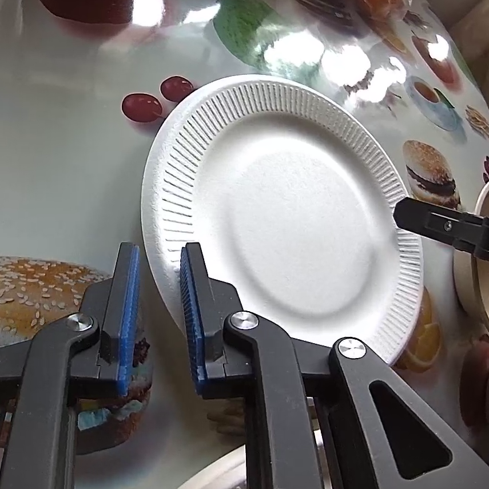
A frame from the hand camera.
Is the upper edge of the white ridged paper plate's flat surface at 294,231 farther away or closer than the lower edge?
farther away

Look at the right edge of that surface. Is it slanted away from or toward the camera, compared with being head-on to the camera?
away from the camera

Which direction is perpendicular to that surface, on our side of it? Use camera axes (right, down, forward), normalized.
[0.49, -0.25, -0.84]

